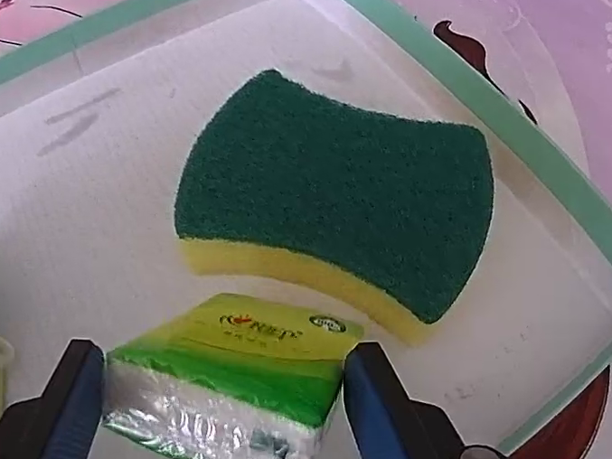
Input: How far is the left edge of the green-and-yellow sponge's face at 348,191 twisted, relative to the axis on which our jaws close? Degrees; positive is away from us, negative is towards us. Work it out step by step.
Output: Normal (right, down, forward): (0.02, -0.51, -0.86)
Line between the fingertips: (0.99, 0.00, 0.16)
Result: 7
